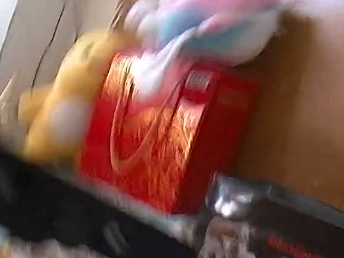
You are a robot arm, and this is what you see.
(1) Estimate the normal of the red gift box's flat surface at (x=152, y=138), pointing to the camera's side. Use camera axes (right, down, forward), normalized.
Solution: x=-0.63, y=-0.14, z=-0.76
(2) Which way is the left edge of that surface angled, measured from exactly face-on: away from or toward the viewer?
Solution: away
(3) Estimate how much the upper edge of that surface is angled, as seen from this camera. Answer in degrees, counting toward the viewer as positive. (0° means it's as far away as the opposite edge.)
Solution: -9
